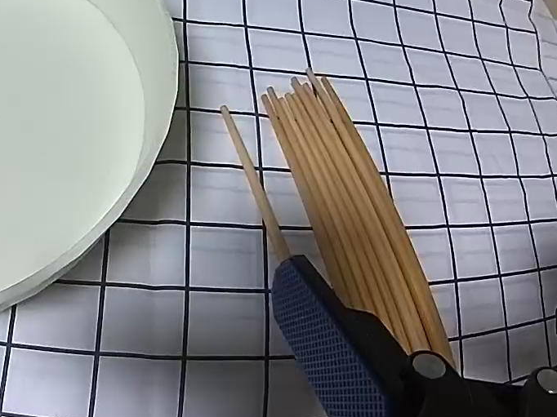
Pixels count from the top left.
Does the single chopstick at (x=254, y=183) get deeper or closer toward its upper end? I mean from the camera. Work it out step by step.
Ends: upper (x=222, y=106); lower (x=284, y=261)
Axis, lower to upper (right, down, forward): x=-0.37, y=-0.90, z=0.23
Result: deeper
